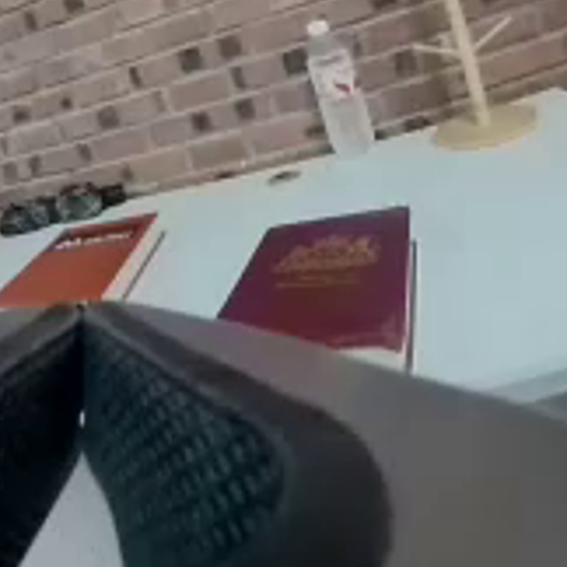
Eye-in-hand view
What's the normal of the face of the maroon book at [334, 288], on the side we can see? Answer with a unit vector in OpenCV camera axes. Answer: [-0.23, -0.85, -0.48]
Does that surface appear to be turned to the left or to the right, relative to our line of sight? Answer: Left
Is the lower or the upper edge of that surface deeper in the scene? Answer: Upper
